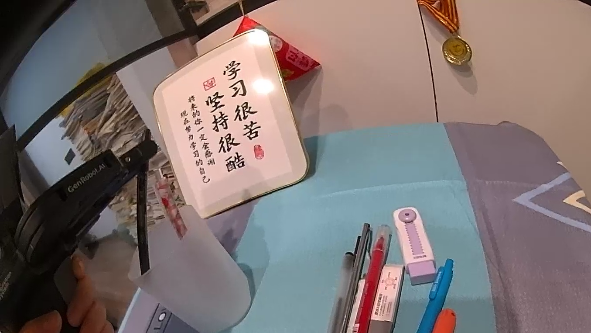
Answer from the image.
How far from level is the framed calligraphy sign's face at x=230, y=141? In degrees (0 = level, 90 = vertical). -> 64 deg
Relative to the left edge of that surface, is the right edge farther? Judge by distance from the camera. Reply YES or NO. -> NO
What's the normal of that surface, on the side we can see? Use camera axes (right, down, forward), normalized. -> (-0.19, 0.06, -0.98)
